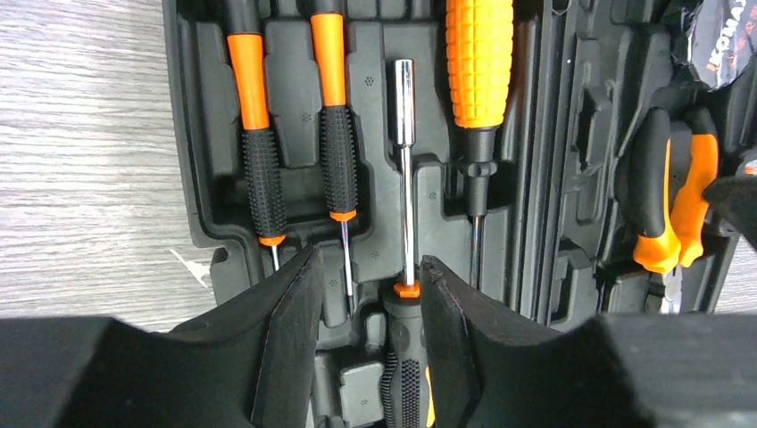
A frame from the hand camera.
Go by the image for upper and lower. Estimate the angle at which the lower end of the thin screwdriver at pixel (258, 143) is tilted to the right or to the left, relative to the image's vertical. 8° to the right
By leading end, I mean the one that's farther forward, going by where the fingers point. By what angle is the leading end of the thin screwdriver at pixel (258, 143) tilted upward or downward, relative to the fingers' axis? 58° upward
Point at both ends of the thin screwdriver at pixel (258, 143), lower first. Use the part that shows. (276, 269) and (239, 0)
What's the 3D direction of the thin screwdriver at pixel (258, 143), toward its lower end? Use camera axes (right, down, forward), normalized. [0.05, 0.95, 0.30]
